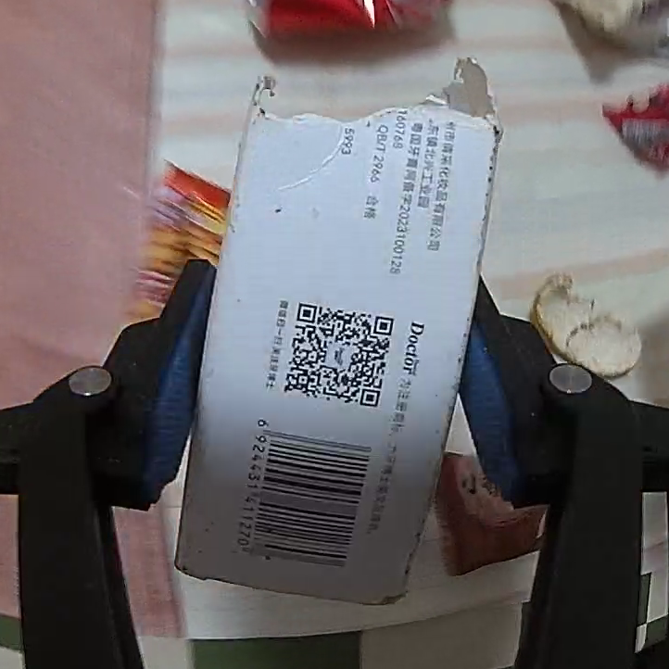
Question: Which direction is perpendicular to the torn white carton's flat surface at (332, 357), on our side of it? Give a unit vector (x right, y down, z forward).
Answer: x=0.00, y=0.16, z=-0.99

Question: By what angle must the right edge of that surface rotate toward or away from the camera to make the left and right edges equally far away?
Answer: 0 degrees

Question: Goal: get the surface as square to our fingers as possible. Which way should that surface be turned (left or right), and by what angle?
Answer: Turn it 1 degree right

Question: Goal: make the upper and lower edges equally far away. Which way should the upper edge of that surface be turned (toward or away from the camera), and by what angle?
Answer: Turn it 11 degrees away from the camera

